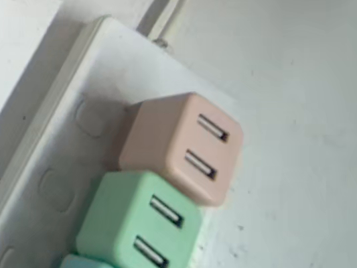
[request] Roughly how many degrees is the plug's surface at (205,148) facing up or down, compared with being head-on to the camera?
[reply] Up by 10°
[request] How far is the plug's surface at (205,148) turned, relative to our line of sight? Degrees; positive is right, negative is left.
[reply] 38
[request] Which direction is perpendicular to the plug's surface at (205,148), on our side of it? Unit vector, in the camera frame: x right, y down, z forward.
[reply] x=0.58, y=-0.15, z=-0.80
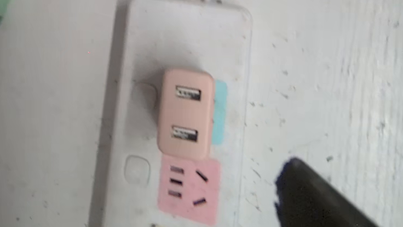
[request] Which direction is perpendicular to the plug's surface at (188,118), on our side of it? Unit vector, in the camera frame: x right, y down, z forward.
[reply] x=0.04, y=0.12, z=-0.99
